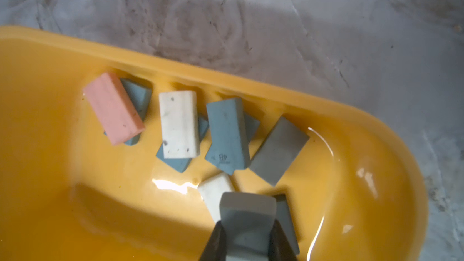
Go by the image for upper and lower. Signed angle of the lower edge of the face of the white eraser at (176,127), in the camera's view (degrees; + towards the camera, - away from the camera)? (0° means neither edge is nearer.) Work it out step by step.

Normal (right, down, forward): x=-0.18, y=0.13, z=-0.97
Result: -8

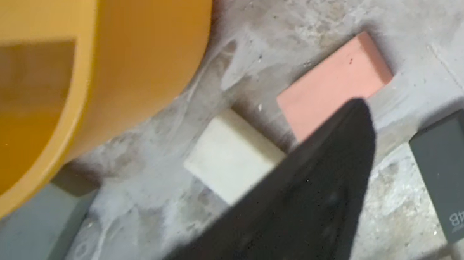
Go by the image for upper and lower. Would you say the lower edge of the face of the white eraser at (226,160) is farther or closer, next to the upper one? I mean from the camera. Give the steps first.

Normal (right, down, forward): x=-0.59, y=0.29, z=-0.75
Result: farther

